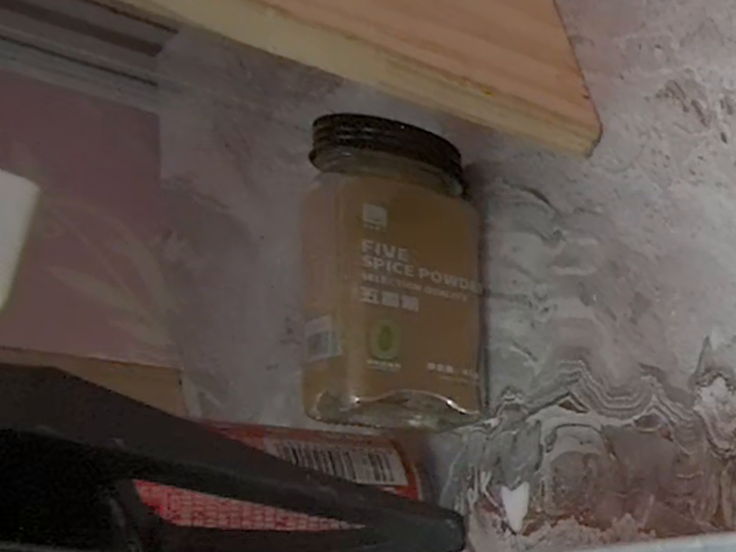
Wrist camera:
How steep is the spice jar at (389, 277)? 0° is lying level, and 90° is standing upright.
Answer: 0°
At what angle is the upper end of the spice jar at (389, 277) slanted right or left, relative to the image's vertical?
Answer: 0°
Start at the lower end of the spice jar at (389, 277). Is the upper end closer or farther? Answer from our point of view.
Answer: farther
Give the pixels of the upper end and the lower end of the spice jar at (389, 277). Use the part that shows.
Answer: (388, 119) and (390, 427)
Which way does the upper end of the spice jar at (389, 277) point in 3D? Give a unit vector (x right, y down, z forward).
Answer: (0.08, -0.96, 0.27)
